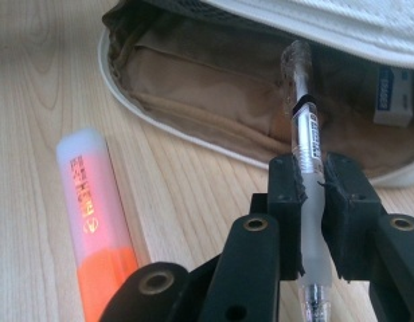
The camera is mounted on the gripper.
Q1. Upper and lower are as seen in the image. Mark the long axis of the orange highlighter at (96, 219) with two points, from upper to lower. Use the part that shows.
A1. (76, 128) and (116, 312)

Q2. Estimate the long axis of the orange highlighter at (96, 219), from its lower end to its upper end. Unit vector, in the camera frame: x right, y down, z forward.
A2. (-0.34, -0.76, 0.55)

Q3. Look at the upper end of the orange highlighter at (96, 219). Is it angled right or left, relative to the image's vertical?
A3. left

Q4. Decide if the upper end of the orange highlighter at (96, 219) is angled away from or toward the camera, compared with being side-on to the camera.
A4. away

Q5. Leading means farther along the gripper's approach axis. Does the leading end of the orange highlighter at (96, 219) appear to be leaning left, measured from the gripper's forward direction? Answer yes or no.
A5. yes

